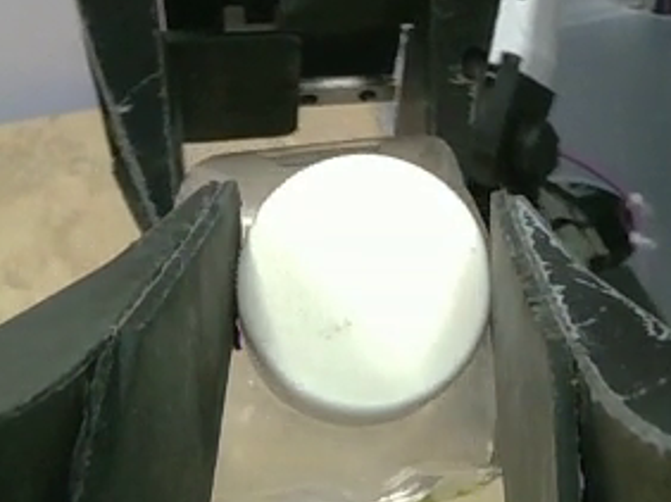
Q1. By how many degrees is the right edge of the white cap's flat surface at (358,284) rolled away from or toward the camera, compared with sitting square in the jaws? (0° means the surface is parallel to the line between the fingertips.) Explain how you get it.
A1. Normal (right, down, forward): x=-0.04, y=-0.15, z=-0.99
Line between the fingertips: x=1.00, y=0.01, z=-0.07
Result: 2° away from the camera

